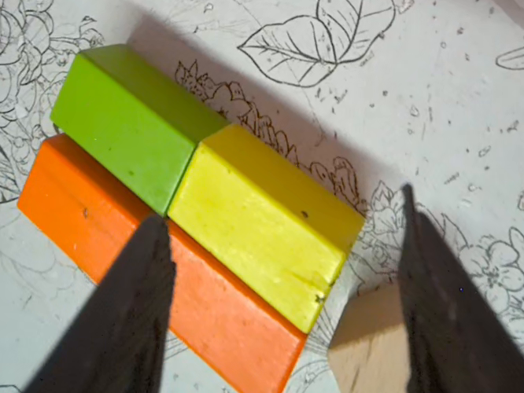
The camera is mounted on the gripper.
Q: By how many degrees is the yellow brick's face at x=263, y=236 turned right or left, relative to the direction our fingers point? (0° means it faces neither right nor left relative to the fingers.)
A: left by 23 deg
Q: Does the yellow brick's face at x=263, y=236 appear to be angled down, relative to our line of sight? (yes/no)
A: yes
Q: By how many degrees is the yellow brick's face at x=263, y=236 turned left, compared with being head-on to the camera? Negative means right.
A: 24
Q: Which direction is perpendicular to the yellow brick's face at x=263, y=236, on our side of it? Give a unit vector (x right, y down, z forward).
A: (-0.38, 0.31, -0.87)
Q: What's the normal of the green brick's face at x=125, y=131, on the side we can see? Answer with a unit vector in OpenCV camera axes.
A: (-0.38, 0.31, -0.87)
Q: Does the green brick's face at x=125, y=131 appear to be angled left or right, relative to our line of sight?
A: left
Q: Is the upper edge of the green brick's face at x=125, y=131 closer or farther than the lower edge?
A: closer
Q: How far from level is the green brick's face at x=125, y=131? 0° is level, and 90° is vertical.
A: 0 deg
